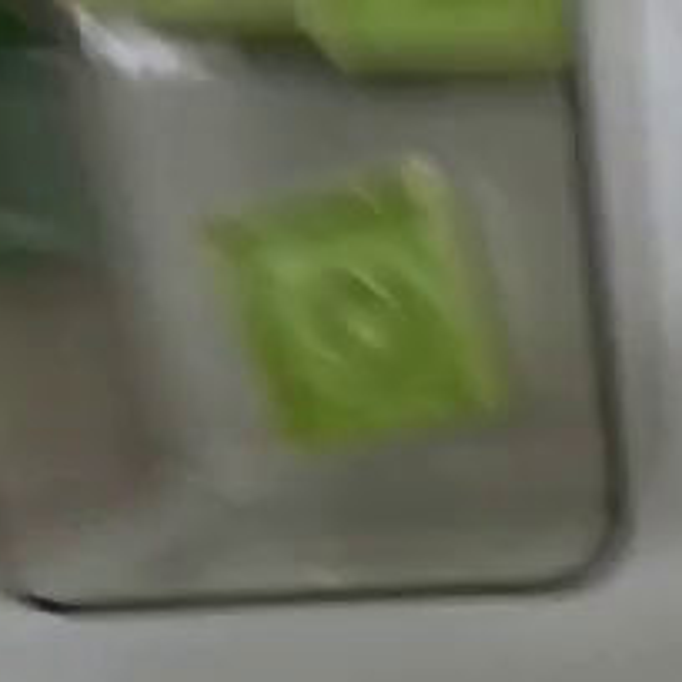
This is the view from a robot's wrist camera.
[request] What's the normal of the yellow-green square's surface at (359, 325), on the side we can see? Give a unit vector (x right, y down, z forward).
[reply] (-0.30, 0.02, -0.95)
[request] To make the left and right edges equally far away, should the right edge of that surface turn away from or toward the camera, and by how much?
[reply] turn it 17 degrees away from the camera
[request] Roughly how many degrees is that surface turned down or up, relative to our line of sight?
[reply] 1 degree down
